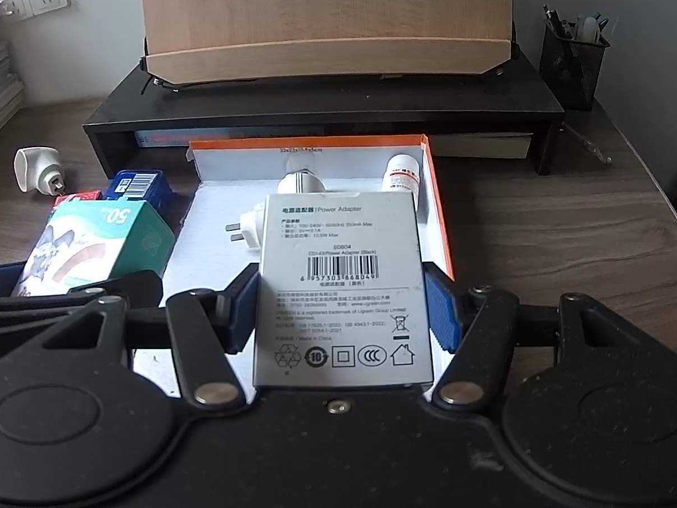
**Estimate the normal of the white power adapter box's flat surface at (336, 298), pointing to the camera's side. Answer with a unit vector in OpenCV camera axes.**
[-0.01, -0.45, -0.89]

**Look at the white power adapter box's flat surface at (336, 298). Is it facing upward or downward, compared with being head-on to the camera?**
upward

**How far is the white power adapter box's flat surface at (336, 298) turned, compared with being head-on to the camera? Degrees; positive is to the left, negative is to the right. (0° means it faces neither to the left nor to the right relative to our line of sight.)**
1

